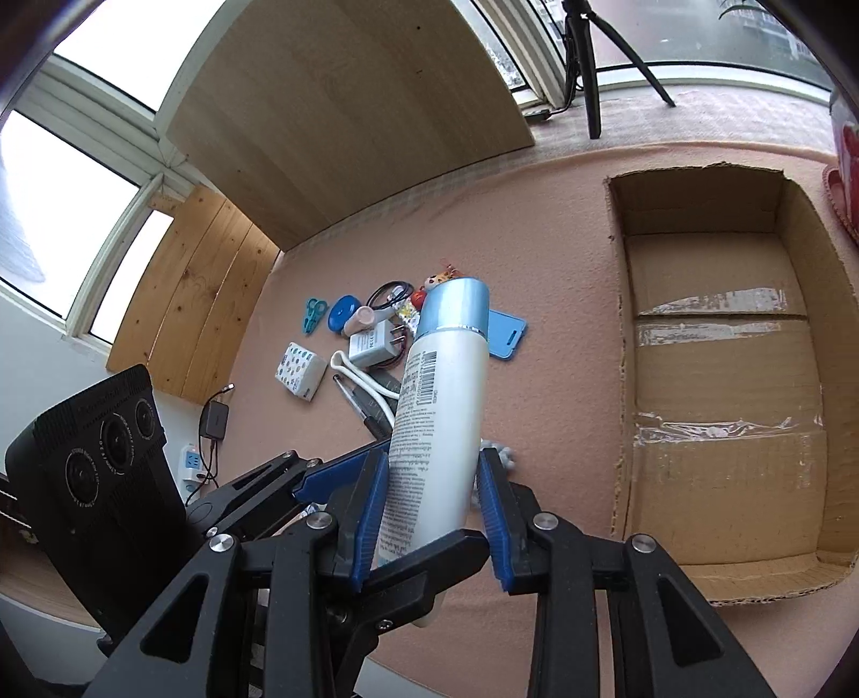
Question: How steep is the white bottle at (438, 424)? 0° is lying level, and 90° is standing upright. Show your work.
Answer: Ends: upper (462, 276); lower (412, 571)
Axis, lower to upper (right, down, forward): x=0.17, y=-0.91, z=0.38
Up: x=-0.55, y=-0.40, z=-0.73
Result: 1°

